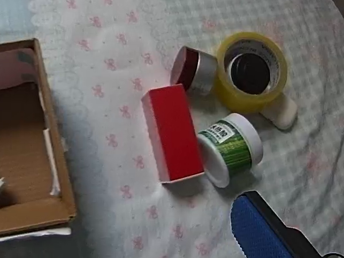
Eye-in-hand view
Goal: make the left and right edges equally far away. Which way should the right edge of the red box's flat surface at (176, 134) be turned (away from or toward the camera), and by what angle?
Turn it 16° toward the camera
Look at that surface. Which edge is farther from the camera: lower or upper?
Upper
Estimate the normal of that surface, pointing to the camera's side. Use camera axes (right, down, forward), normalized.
[0.25, -0.17, -0.95]
